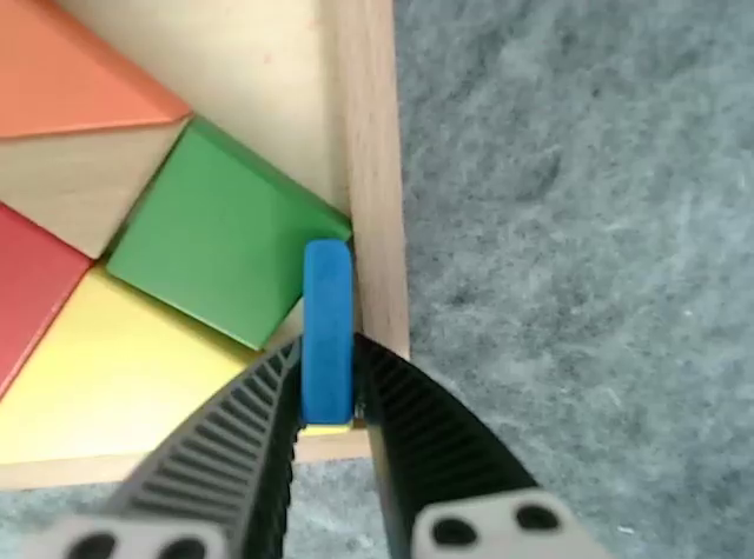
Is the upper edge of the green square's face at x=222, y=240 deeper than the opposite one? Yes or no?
no

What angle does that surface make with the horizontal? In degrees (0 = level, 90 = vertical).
1°

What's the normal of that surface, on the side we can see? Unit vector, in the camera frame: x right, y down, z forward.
x=0.05, y=0.45, z=-0.89

